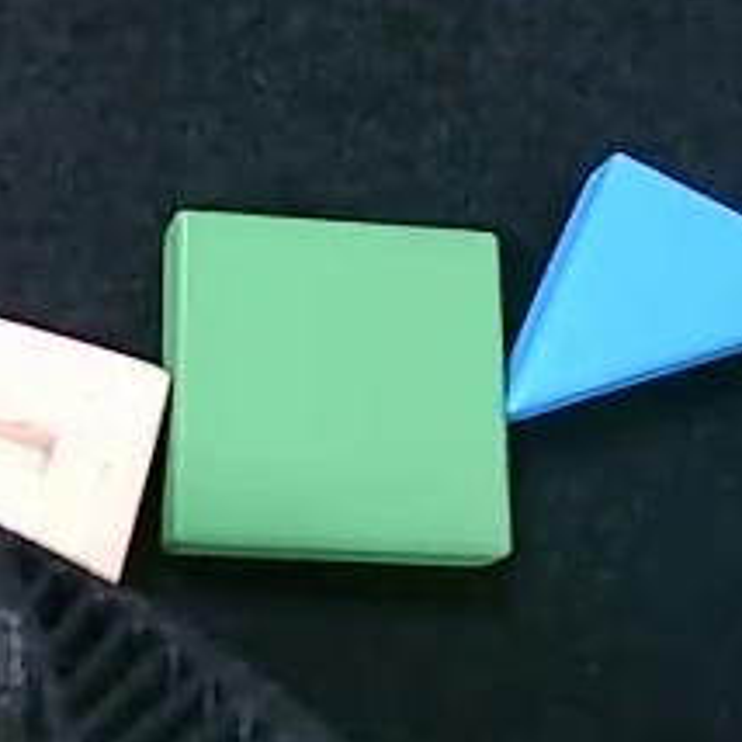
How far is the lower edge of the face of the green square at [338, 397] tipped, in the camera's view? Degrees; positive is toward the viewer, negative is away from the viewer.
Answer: 14
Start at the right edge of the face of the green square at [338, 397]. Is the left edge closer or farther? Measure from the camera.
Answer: closer
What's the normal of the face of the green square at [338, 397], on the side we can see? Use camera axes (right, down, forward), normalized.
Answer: (0.28, -0.25, -0.93)
